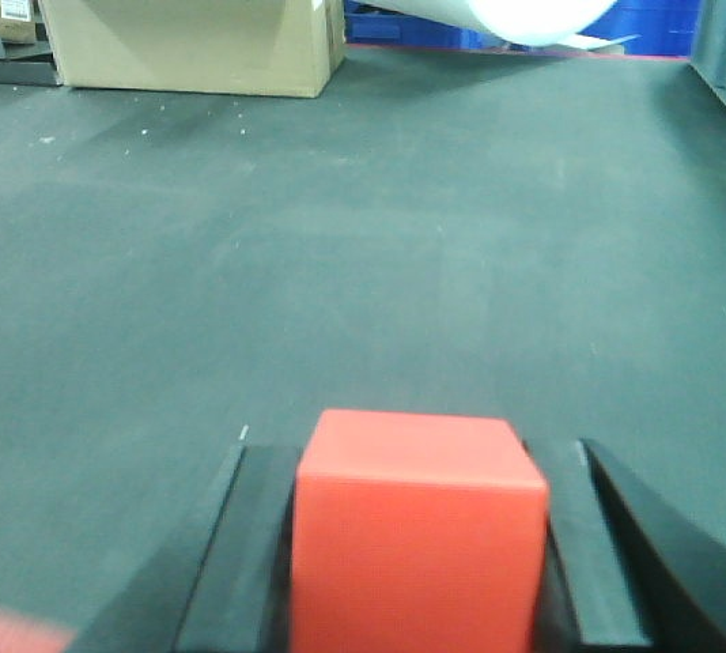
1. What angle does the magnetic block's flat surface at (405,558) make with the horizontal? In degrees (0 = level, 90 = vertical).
65°
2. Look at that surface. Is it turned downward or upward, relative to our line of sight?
Downward
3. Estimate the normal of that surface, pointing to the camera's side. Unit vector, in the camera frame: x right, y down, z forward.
[-0.10, 0.19, -0.98]
